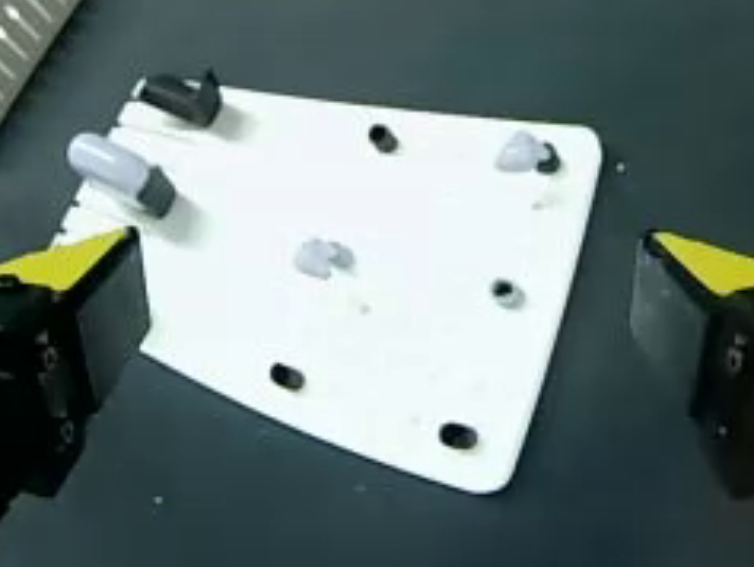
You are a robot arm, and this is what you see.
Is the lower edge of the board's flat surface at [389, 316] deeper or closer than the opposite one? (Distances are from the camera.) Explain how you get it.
Normal (right, down, forward): [-0.41, -0.30, -0.86]
Result: Closer
